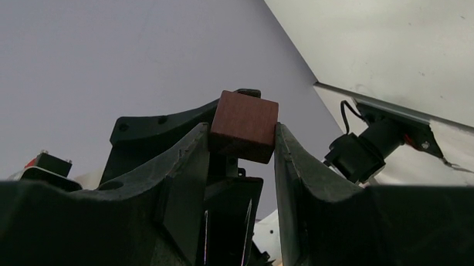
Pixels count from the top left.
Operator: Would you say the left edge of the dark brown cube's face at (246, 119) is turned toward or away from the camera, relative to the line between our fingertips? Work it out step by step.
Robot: Normal (right, down, forward): (0.10, -0.55, -0.83)
Line between the fingertips: (1.00, 0.01, -0.06)
Result: Toward.
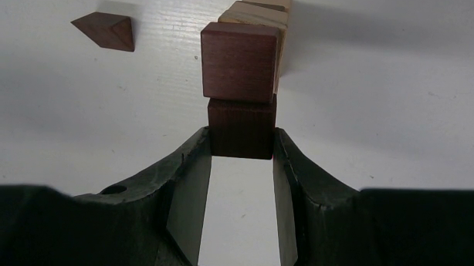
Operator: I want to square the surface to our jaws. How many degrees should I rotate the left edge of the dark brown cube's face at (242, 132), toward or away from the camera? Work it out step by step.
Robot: Normal (right, down, forward): (-0.14, 0.62, -0.77)
Line between the fingertips: (1.00, 0.01, -0.07)
Result: Turn it toward the camera by 5°.
